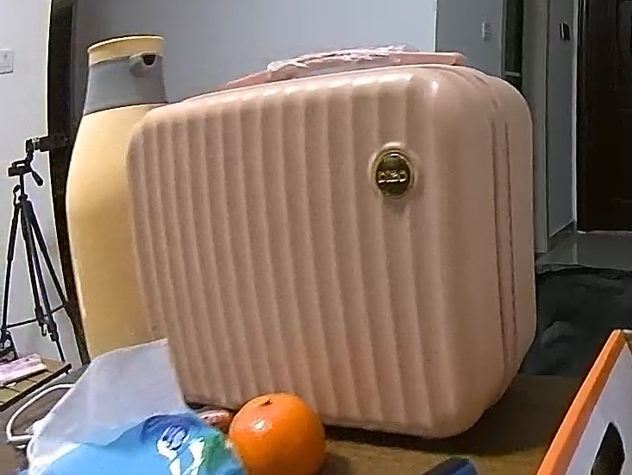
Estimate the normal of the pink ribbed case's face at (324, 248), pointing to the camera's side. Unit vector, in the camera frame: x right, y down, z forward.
x=-0.55, y=0.20, z=-0.81
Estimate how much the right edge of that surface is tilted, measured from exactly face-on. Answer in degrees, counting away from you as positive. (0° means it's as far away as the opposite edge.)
-34
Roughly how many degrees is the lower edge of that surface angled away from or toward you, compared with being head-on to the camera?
15° away from me
